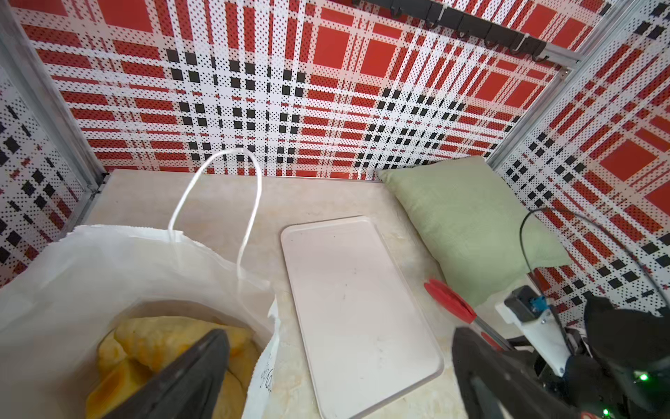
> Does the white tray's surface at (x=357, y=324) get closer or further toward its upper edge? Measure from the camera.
further
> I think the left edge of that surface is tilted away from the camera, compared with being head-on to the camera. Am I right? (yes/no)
no
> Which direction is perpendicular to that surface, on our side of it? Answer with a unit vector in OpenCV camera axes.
x=0.24, y=-0.66, z=-0.71
